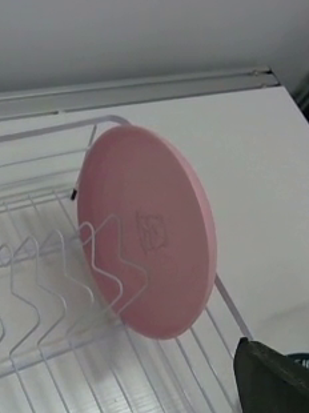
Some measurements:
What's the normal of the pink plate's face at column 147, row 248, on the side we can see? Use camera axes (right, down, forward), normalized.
x=-0.77, y=0.14, z=-0.62

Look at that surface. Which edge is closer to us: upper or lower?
The upper edge.

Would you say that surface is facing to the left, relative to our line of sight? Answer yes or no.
Yes.

